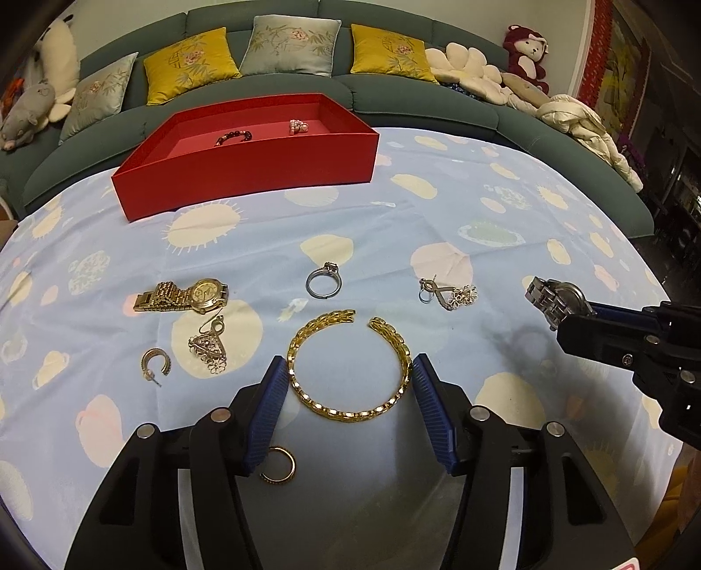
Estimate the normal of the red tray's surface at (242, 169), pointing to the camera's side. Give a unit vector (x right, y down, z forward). (0.29, 0.75, -0.59)
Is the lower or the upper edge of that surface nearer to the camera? Upper
